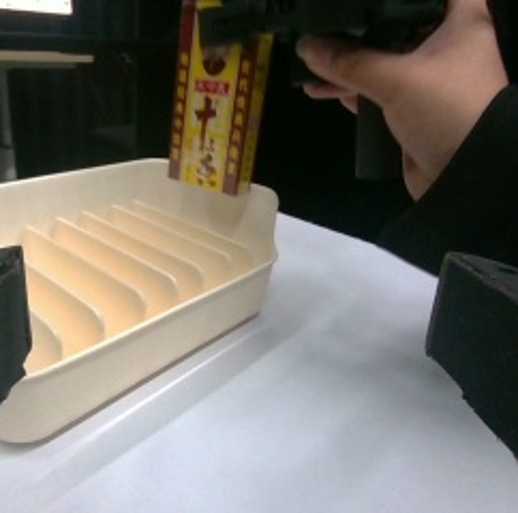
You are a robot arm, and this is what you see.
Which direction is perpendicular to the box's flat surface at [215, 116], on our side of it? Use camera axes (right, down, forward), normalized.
(-0.52, 0.23, -0.82)
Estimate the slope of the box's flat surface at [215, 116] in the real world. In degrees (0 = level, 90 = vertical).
88 degrees
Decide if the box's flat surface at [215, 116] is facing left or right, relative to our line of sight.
left
